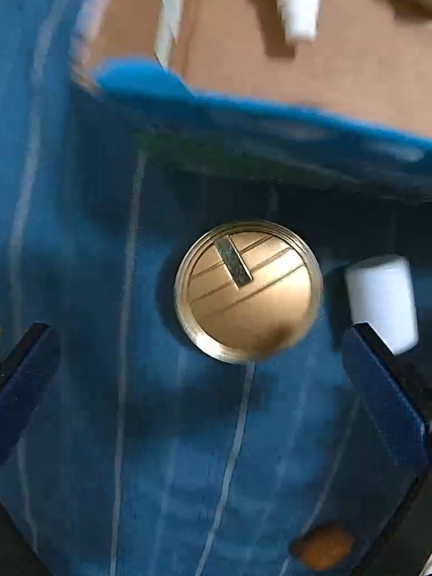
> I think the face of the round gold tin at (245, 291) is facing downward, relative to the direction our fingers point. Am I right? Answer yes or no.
no
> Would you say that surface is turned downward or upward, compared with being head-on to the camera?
down
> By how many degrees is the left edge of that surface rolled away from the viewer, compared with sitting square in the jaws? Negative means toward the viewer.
4
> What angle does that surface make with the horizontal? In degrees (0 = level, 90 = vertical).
4 degrees
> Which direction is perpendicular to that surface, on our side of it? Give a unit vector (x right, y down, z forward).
[-0.02, 0.15, -0.99]
